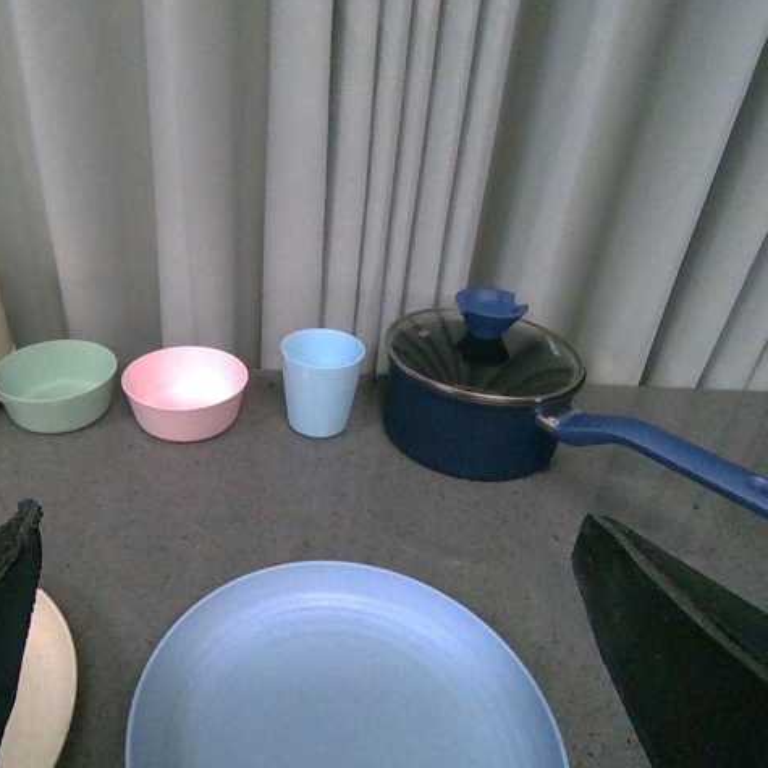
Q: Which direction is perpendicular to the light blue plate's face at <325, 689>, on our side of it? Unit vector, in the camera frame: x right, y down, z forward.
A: [0.12, -0.83, -0.54]
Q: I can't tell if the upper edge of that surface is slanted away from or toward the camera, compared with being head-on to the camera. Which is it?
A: away
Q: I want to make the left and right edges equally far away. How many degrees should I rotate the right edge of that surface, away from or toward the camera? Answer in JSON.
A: {"turn": "toward", "degrees": 6}
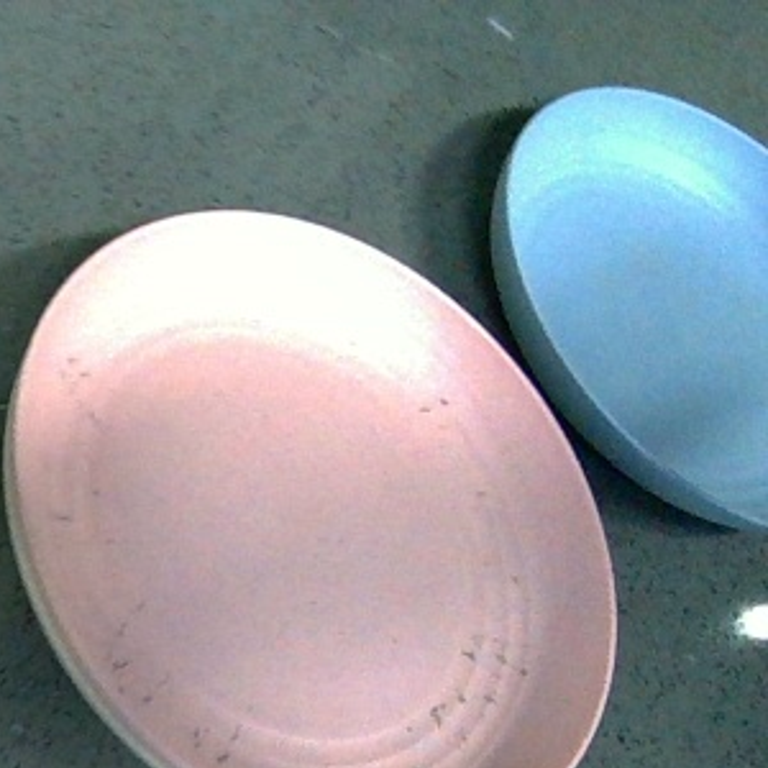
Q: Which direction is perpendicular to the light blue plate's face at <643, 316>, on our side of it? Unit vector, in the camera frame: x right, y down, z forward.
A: [0.57, -0.50, -0.65]
